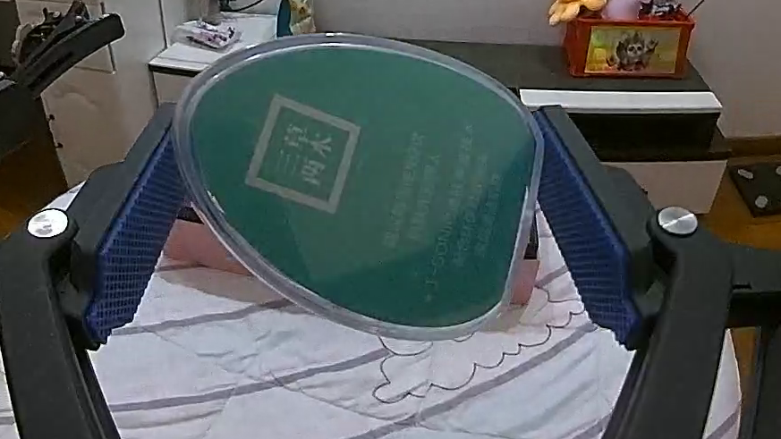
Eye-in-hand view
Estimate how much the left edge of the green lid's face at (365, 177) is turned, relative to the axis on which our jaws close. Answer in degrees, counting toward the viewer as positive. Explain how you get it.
Normal (right, down, forward): [0.24, -0.15, -0.96]
Line between the fingertips: [1.00, -0.01, 0.06]
Result: 11
